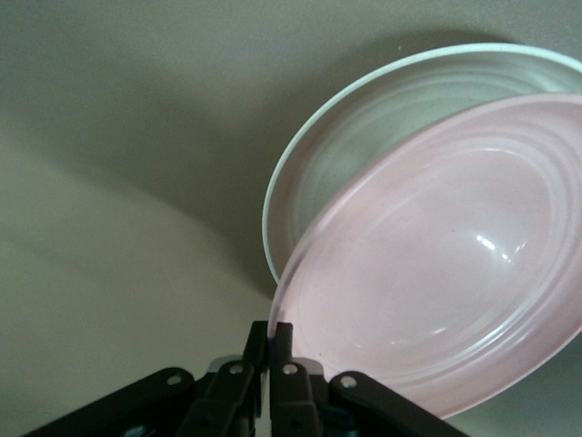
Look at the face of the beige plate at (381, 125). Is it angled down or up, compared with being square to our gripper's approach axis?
Down
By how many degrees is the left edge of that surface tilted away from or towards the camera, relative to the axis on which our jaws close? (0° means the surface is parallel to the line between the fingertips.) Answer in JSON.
{"direction": "away", "degrees": 5}
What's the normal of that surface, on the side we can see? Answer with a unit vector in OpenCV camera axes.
[-0.10, 0.37, -0.92]
